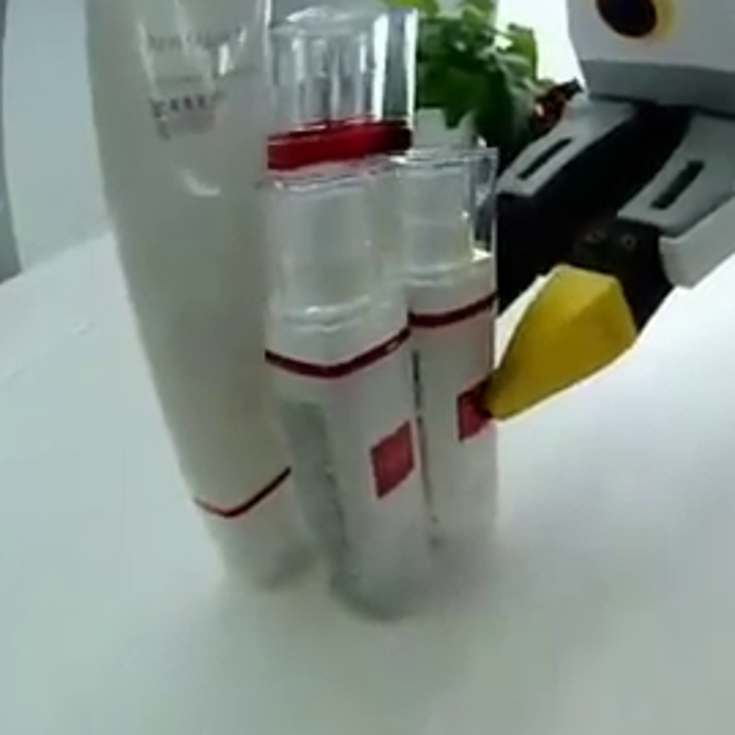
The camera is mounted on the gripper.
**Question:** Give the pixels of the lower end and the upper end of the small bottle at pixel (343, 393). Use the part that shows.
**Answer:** (389, 614) and (320, 171)

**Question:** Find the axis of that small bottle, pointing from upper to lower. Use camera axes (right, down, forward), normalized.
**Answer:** (0.13, 0.91, 0.39)

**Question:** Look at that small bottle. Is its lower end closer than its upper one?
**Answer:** No.

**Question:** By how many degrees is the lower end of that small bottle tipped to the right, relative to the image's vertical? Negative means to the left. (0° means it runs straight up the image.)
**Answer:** 9

